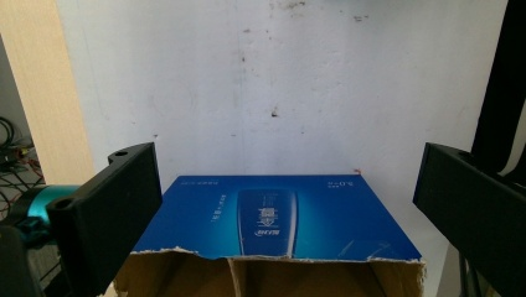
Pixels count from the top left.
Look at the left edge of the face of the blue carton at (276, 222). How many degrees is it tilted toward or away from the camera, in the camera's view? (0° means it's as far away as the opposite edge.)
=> 1 deg toward.
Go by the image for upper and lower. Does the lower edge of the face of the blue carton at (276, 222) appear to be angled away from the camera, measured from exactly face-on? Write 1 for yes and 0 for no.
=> 0
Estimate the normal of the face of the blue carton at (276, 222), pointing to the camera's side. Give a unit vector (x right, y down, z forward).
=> [-0.01, -0.95, -0.30]
